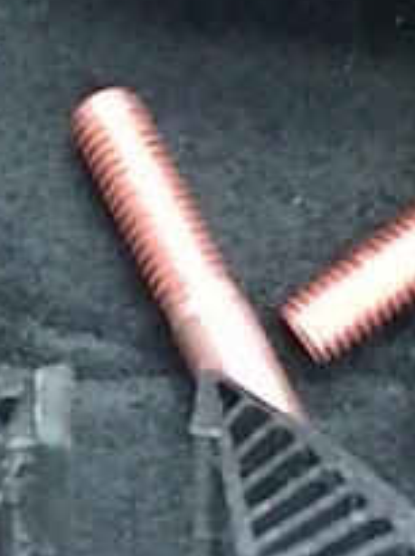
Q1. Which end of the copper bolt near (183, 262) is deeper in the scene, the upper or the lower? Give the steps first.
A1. Ends: upper (88, 97); lower (279, 429)
Axis, lower to upper (right, down, forward): x=-0.49, y=-0.85, z=0.20
Result: the upper end

